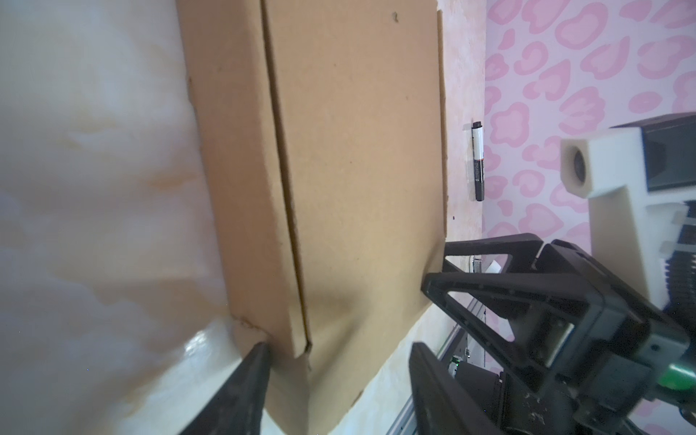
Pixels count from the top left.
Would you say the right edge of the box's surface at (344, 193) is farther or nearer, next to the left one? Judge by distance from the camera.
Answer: farther
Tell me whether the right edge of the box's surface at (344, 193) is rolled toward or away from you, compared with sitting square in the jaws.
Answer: away
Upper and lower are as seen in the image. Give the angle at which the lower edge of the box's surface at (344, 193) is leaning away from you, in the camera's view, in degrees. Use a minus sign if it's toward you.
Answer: 0
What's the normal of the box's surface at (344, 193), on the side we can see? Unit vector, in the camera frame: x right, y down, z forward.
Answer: [0.77, 0.06, -0.64]
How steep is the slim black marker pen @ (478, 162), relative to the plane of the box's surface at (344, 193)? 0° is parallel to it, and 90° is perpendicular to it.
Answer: 0 deg
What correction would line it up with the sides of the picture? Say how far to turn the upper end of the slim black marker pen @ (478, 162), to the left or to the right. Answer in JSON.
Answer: {"turn": "right", "degrees": 2}
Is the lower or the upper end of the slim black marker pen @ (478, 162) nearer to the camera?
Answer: the upper end
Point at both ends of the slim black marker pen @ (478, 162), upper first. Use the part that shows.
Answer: (476, 121) and (480, 201)
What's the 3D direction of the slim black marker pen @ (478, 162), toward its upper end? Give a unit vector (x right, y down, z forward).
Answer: [-0.24, -0.89, -0.38]
